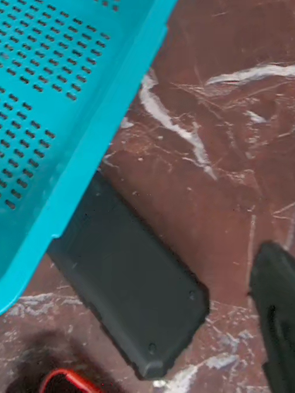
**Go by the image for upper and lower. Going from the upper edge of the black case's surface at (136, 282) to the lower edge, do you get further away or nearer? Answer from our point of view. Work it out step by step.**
Normal (right, down, forward): (0.16, -0.36, -0.92)
Result: Nearer

